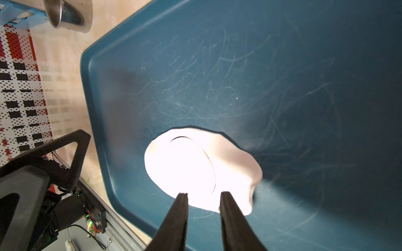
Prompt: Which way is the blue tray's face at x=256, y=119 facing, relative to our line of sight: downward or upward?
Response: downward

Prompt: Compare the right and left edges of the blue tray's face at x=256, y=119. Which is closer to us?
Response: the right edge

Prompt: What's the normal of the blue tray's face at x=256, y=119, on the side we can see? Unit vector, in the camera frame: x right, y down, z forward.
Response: x=-0.54, y=0.19, z=-0.82

